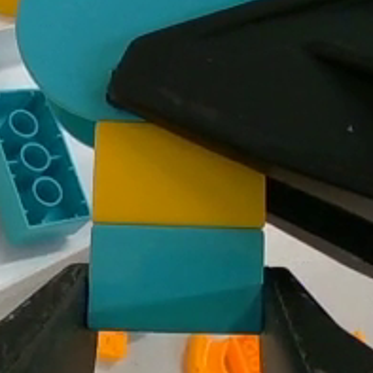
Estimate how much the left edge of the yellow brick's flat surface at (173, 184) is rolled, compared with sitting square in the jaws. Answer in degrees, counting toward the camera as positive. 3
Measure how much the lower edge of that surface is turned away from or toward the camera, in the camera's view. 7 degrees toward
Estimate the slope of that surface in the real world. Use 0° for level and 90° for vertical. 39 degrees
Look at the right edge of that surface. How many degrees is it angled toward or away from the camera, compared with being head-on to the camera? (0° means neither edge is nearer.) 1 degree toward
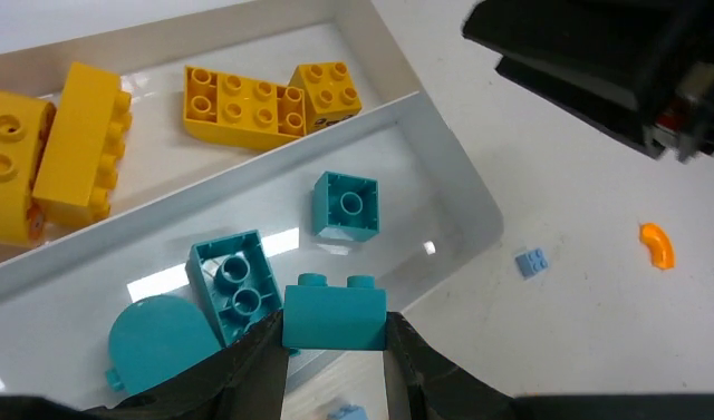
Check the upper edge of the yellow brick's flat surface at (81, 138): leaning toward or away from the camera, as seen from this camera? Away
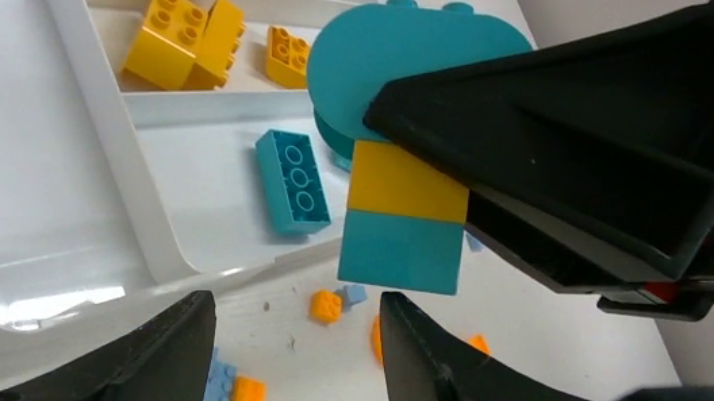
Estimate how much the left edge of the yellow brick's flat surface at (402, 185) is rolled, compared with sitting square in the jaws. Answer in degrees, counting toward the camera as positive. -5
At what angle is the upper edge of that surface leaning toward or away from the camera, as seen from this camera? 5 degrees away
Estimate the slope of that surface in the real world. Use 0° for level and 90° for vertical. 49 degrees
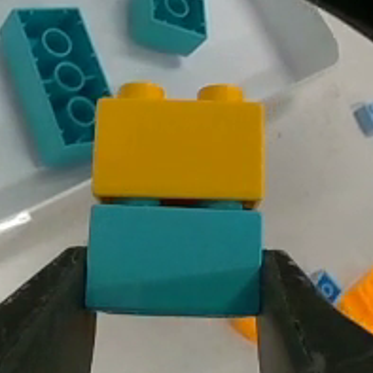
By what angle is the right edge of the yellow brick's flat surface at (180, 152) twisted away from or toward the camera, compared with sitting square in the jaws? 1 degree away
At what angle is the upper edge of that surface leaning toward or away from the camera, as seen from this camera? 16 degrees away
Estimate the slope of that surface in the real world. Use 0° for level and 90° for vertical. 35 degrees
